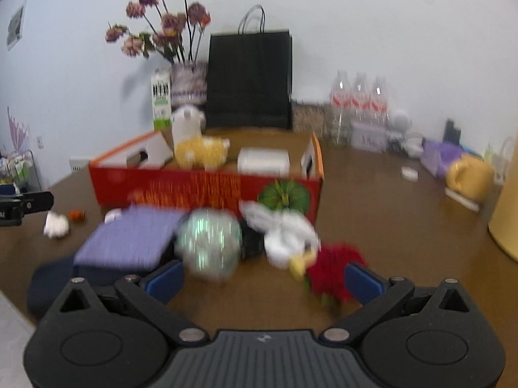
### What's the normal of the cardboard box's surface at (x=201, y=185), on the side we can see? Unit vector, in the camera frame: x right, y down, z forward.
[-0.16, 0.47, -0.87]

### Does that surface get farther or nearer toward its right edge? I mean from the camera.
Nearer

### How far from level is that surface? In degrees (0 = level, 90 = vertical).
88°

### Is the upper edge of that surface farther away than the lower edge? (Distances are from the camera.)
No

